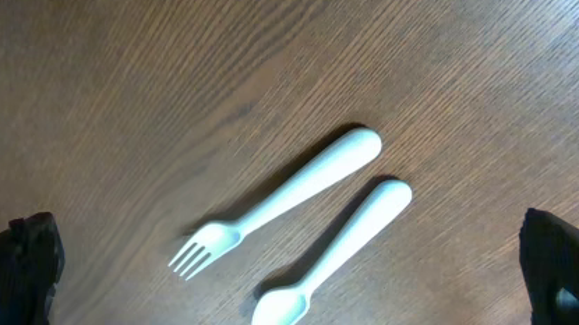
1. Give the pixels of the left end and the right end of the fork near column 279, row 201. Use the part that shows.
column 172, row 270 and column 379, row 136
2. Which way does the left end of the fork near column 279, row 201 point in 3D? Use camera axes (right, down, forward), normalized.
(-0.74, 0.50, 0.45)
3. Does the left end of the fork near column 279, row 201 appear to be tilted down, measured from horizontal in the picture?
Yes.
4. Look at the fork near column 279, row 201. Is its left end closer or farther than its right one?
Farther.
